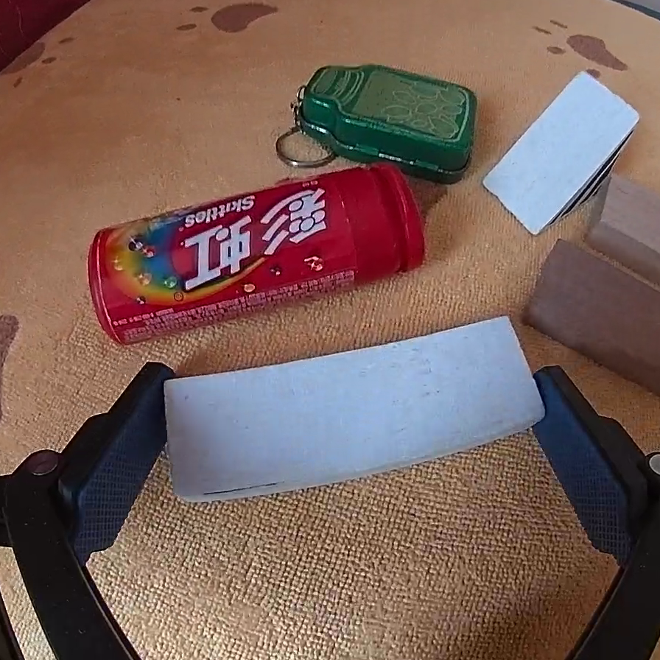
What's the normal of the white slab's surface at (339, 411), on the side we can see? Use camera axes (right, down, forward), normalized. (-0.02, -0.41, -0.91)
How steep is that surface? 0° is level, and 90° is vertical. 1°
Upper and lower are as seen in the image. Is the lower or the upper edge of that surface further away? upper
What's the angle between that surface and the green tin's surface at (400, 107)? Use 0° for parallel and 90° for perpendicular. 3°
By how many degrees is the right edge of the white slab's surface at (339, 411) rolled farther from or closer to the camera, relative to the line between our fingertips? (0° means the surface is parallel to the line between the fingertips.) 0°
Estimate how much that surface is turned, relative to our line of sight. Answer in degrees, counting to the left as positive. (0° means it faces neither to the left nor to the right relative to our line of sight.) 0
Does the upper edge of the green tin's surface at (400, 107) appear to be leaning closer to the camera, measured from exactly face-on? no
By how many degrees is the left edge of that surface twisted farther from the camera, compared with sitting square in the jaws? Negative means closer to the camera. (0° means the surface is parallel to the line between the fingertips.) -4
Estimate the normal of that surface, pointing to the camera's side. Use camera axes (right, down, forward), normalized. (0.04, -0.41, -0.91)
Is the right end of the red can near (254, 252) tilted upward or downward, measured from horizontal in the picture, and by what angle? 15° up
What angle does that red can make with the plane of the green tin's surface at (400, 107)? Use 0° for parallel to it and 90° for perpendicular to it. 2°
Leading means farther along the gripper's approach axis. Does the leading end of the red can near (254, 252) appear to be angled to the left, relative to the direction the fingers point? no
